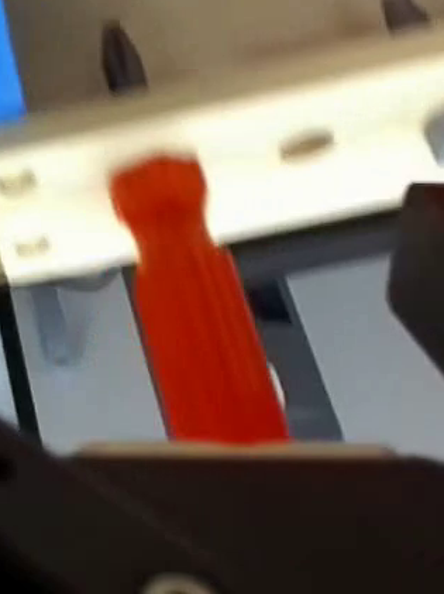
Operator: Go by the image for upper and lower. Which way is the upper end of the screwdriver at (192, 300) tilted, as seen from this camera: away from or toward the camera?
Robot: away
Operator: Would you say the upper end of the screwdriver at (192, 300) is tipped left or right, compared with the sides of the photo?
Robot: left
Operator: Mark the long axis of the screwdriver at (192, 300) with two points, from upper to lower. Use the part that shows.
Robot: (152, 157) and (235, 453)
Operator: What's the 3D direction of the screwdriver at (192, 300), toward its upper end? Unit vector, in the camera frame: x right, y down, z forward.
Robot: (-0.24, -0.90, 0.37)
